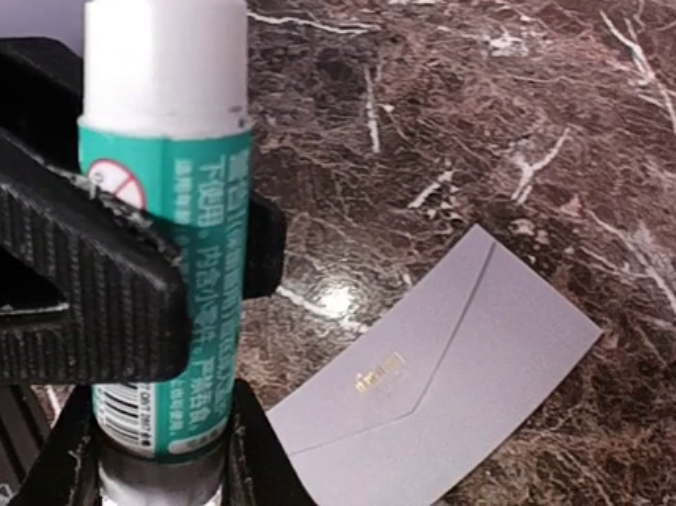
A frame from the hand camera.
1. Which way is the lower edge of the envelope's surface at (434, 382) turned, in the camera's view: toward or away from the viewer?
Toward
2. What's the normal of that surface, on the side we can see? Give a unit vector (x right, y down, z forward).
[-0.24, -0.41, -0.88]
